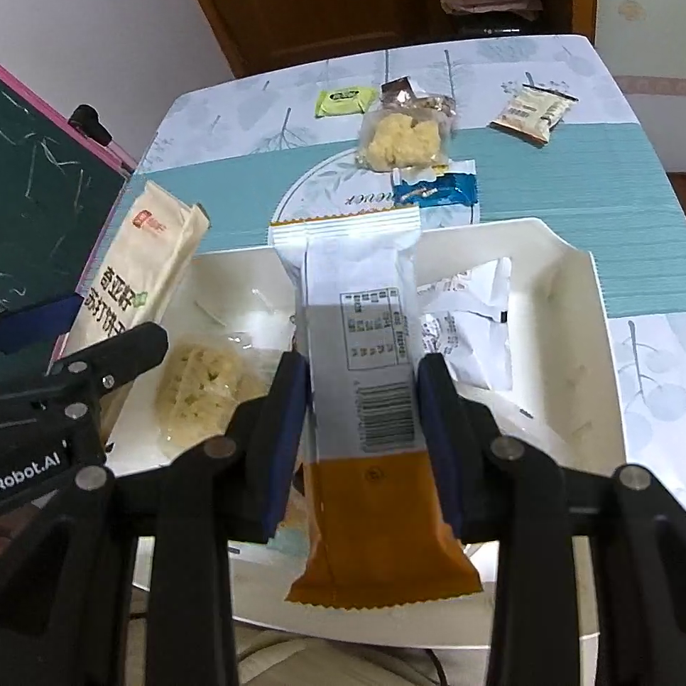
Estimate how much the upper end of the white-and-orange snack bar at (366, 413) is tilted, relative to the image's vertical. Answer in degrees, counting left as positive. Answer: 8
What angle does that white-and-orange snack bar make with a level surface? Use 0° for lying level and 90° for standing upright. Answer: 7 degrees.
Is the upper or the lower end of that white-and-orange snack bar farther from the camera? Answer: Upper.
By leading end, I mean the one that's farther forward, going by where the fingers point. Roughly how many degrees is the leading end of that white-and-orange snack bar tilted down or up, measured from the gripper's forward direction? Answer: Up by 45 degrees.
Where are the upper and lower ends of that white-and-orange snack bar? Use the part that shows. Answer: (341, 214) and (393, 608)
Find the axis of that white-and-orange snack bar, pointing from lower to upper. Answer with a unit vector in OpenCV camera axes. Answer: (-0.11, -0.94, 0.32)
